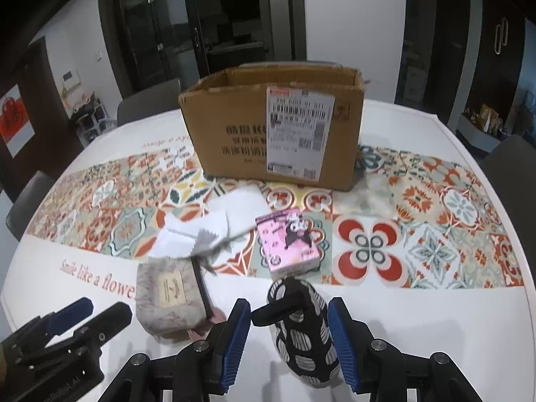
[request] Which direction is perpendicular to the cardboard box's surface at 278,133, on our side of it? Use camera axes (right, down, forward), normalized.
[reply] [-0.29, 0.71, -0.64]
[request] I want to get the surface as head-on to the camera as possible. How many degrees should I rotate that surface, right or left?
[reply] turn it 18° right
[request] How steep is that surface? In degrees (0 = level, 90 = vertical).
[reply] 89°
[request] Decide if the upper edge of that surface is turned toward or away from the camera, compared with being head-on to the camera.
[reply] toward the camera
